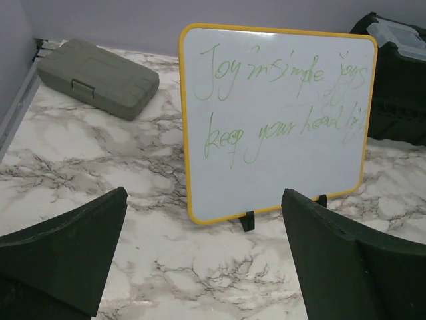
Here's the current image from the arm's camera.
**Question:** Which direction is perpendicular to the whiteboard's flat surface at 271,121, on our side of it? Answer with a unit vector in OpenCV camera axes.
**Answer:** x=0.36, y=0.22, z=-0.91

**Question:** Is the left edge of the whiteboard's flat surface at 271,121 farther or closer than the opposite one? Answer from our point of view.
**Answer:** closer

